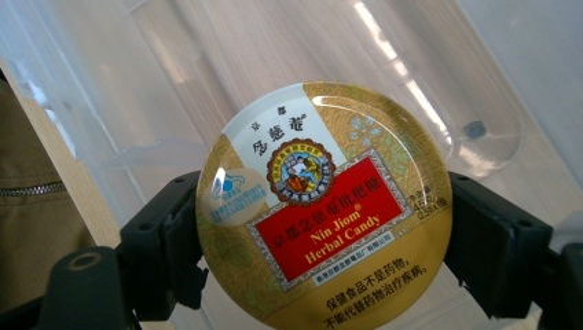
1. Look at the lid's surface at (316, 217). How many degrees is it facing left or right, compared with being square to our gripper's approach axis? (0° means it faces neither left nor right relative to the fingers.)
1 degree left
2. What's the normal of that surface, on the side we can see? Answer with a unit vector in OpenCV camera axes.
(-0.01, -0.01, -1.00)
